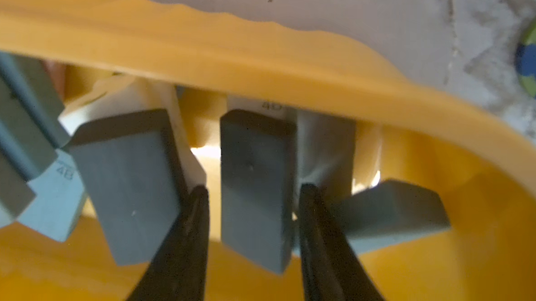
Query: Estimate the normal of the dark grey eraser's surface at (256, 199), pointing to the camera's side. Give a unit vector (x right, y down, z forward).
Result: [-0.31, 0.53, -0.79]
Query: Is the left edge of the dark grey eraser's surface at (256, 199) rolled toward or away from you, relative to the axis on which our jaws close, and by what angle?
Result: Away from me by 20°
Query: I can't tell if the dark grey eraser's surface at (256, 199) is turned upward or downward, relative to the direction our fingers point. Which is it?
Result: Upward
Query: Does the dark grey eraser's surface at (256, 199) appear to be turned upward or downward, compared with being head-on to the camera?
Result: Downward
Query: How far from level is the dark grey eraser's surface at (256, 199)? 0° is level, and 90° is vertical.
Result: 16°
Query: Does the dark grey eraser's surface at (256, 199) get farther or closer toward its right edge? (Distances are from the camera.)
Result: Closer
